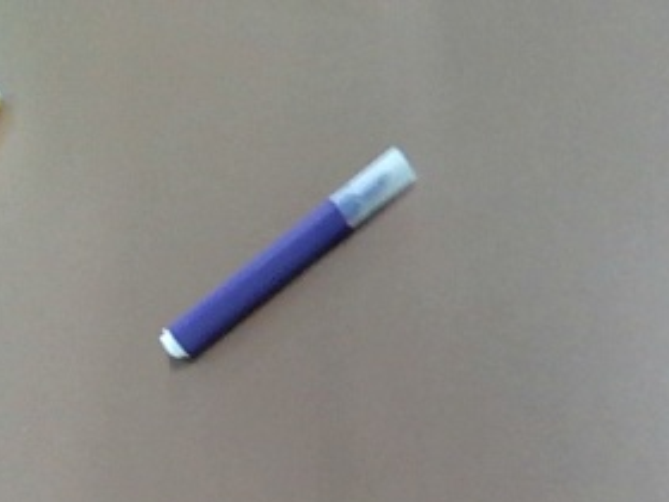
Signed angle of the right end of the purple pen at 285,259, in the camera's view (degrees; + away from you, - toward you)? 3
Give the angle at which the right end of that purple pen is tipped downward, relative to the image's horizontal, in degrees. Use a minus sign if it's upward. -38
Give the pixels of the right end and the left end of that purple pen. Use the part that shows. 409,161 and 166,352
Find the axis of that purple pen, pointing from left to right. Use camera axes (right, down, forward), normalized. [0.80, -0.59, 0.09]
